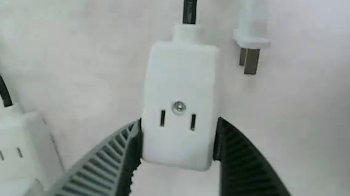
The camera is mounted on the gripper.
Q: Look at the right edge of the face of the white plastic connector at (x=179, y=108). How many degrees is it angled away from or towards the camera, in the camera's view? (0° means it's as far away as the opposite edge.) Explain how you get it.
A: Normal (right, down, forward): (-0.12, 0.05, -0.99)
Result: 6° towards the camera
